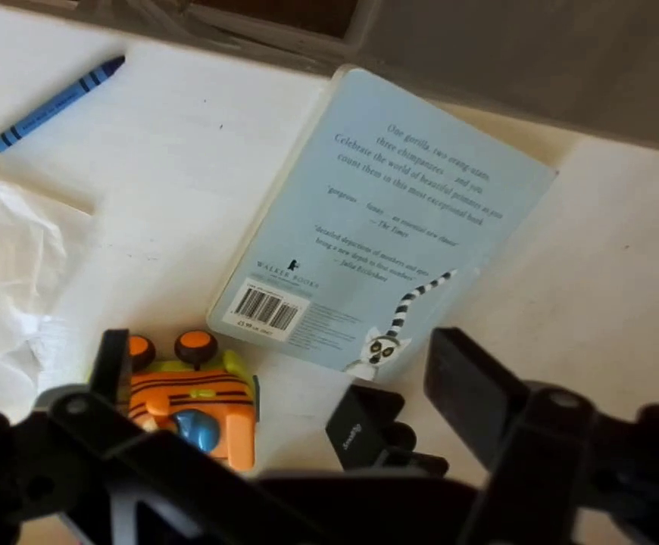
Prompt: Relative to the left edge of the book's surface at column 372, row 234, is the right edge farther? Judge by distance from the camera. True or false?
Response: True.

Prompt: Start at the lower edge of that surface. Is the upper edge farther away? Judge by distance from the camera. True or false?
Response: False.

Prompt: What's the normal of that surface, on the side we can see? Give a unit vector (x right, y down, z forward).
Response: x=0.33, y=0.52, z=-0.79

